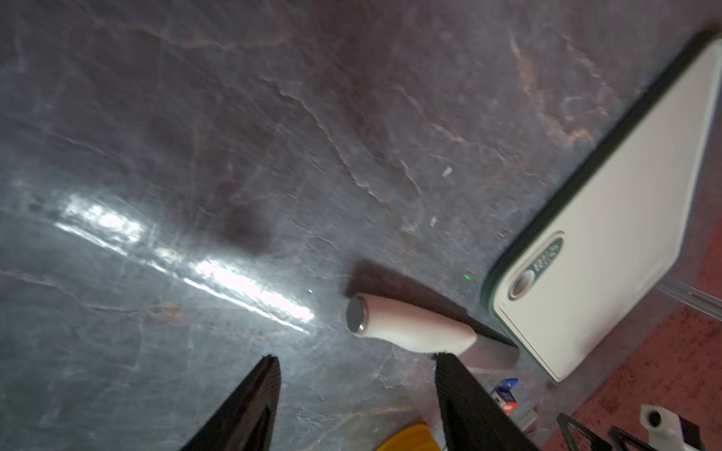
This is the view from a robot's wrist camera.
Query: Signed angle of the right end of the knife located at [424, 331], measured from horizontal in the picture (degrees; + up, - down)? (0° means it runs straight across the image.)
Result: -20
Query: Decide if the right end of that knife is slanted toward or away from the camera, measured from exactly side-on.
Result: away
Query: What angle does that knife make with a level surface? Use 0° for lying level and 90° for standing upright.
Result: 4°
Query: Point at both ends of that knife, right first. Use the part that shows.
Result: [518, 365] and [348, 304]
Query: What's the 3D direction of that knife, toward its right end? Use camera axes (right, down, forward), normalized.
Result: x=0.64, y=0.41, z=0.65
